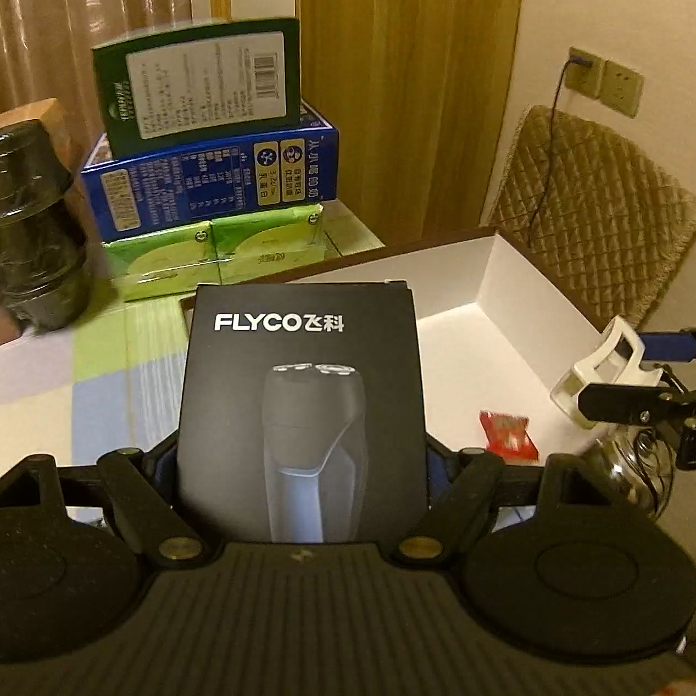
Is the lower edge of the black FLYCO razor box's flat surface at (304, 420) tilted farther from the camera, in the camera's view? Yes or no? no
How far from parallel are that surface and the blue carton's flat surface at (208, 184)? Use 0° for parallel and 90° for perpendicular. 73 deg
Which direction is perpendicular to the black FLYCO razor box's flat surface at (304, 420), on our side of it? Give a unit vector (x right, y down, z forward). [0.10, -0.39, -0.92]
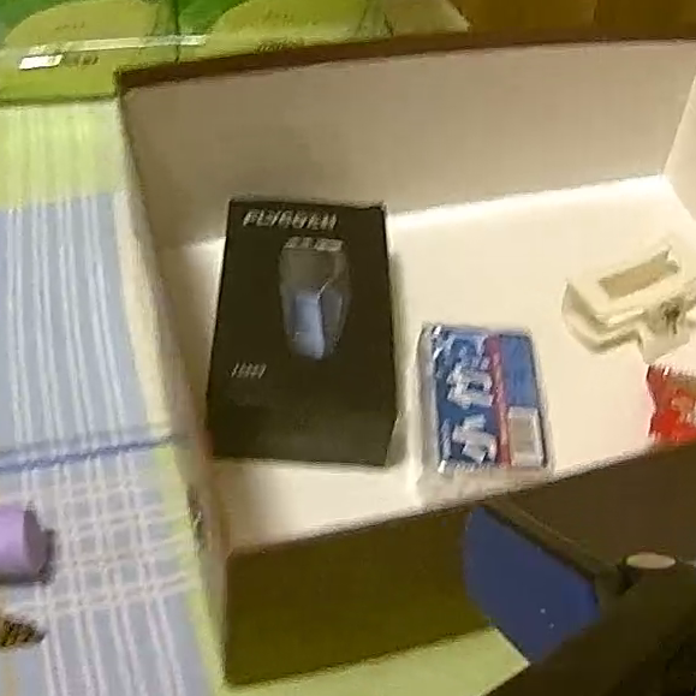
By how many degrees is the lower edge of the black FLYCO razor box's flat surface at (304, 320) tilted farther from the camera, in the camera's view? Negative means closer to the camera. -41
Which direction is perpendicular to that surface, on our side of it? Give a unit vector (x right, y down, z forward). [0.12, -0.63, -0.76]
